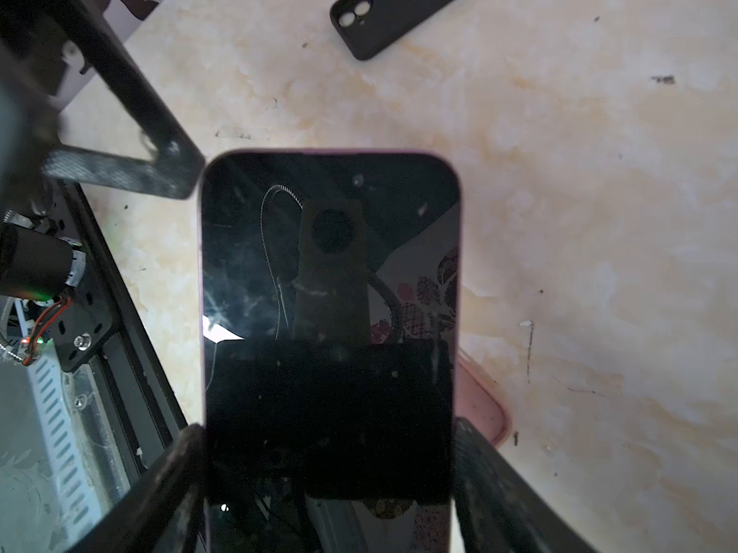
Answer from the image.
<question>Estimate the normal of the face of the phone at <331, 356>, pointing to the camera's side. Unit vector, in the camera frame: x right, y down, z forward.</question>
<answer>(0.12, 0.08, -0.99)</answer>
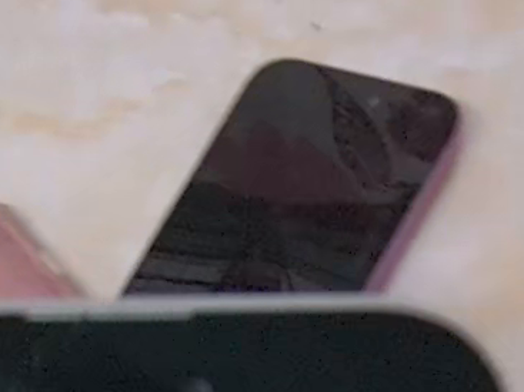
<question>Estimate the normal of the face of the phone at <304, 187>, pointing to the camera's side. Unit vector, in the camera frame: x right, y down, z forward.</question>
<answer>(-0.18, -0.68, -0.71)</answer>
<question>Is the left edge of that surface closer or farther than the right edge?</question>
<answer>Farther.</answer>
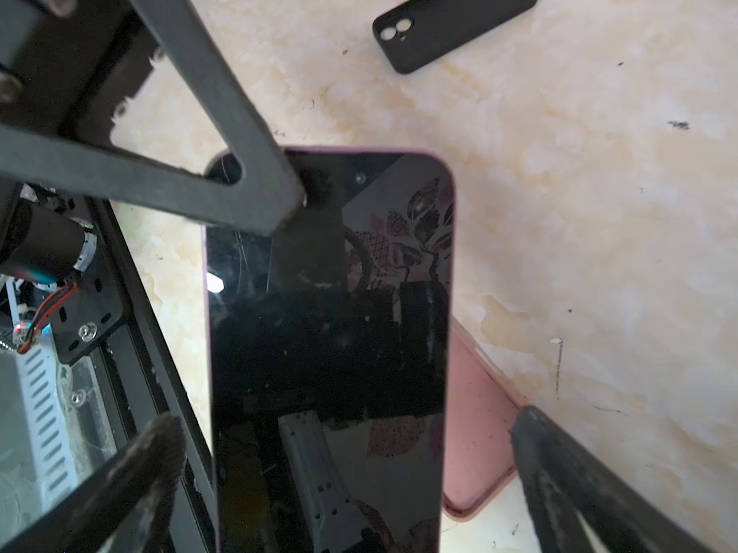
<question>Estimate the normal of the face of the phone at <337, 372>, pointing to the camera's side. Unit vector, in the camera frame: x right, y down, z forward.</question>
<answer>(0.19, 0.24, -0.95)</answer>
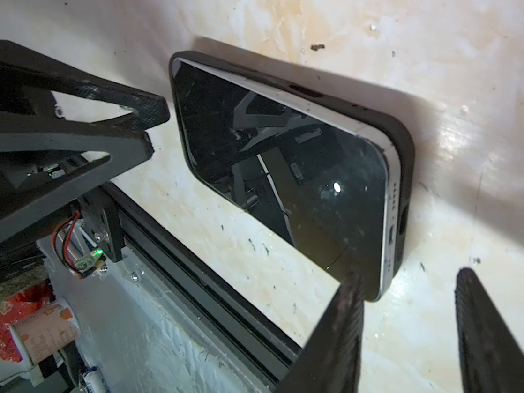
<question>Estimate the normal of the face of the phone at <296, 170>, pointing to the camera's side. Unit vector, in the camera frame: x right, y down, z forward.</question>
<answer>(-0.80, 0.42, -0.43)</answer>
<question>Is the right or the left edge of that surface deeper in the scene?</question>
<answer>The left edge.</answer>
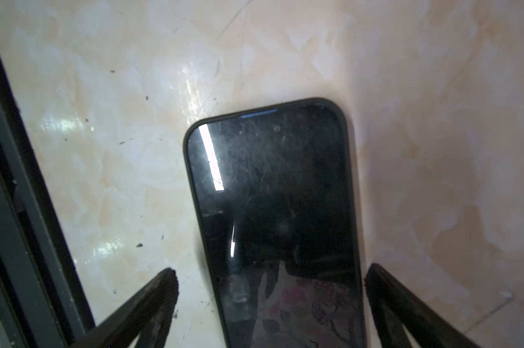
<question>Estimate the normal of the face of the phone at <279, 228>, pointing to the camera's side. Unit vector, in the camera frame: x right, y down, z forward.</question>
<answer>(-0.11, 0.23, -0.97)</answer>
